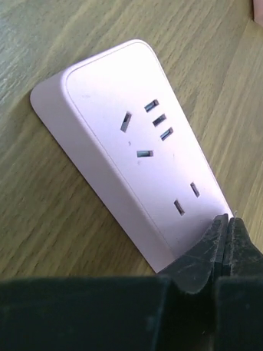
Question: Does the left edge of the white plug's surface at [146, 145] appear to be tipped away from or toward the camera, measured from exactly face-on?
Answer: toward

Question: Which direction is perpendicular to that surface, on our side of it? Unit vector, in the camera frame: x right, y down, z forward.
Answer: [0.51, 0.02, -0.86]

